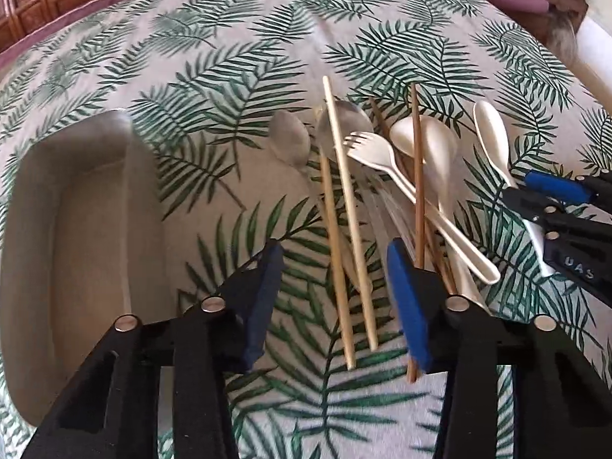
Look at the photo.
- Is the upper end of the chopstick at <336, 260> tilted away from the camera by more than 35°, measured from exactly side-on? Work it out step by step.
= Ends: upper <323, 149>; lower <351, 369>
Axis, lower to upper (right, down, forward): x=-0.07, y=-0.92, z=0.39
Result: No
